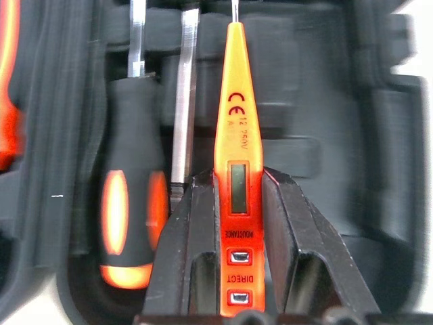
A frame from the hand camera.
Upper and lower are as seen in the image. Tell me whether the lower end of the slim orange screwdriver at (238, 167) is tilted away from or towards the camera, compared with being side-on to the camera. towards the camera
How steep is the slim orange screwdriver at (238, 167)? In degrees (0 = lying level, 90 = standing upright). 1 degree
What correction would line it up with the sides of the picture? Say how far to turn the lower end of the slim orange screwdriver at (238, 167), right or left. turn it left by 2 degrees
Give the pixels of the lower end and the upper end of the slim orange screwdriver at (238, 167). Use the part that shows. (242, 315) and (234, 20)
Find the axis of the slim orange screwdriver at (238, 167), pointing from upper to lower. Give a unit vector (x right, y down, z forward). [0.01, 0.99, -0.16]
